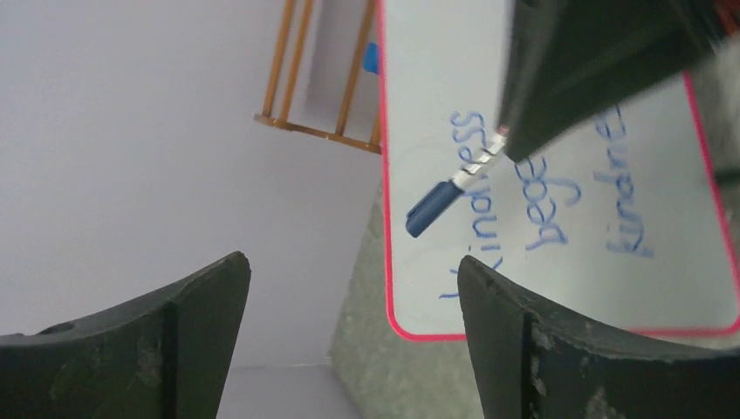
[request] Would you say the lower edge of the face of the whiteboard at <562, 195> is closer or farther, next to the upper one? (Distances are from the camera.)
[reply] closer
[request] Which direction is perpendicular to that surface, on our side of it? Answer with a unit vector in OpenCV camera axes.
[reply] x=-0.09, y=-0.23, z=-0.97
